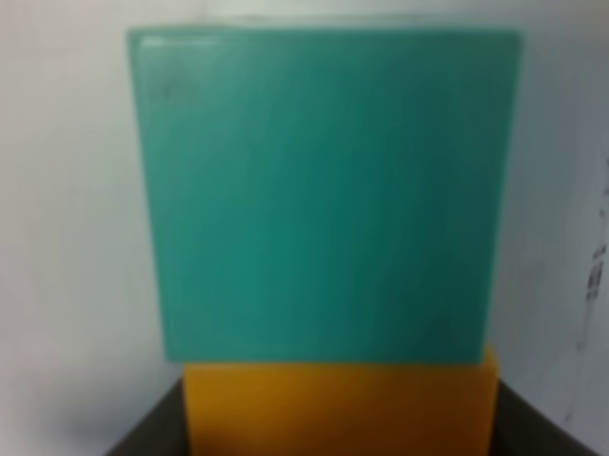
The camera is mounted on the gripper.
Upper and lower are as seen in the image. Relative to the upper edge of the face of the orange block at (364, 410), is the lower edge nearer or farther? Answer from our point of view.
Farther.
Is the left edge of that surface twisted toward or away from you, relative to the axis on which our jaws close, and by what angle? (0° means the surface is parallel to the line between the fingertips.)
2 deg away.
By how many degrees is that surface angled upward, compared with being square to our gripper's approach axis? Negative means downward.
4
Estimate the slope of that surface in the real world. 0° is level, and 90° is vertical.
4 deg.
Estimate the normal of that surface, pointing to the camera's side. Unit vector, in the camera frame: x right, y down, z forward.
x=0.00, y=0.32, z=-0.95
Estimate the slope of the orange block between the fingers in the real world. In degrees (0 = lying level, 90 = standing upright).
1 deg.
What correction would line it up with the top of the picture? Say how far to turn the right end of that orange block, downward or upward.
Turn it 1 deg up.
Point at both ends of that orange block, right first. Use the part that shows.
(501, 413) and (181, 407)
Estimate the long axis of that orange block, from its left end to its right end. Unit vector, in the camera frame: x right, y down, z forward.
x=1.00, y=0.02, z=-0.01
